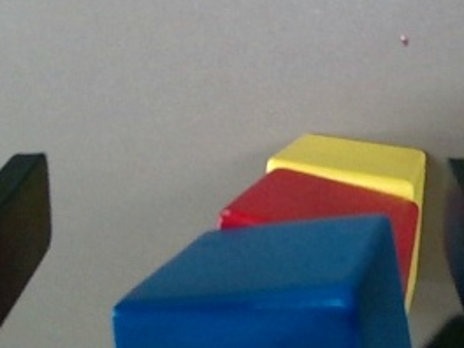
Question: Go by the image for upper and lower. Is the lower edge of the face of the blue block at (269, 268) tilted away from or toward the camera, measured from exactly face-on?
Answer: Toward

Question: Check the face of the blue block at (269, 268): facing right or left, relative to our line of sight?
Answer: Left

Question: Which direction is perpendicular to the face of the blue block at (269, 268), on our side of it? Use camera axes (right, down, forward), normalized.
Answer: (-0.13, -0.97, -0.21)

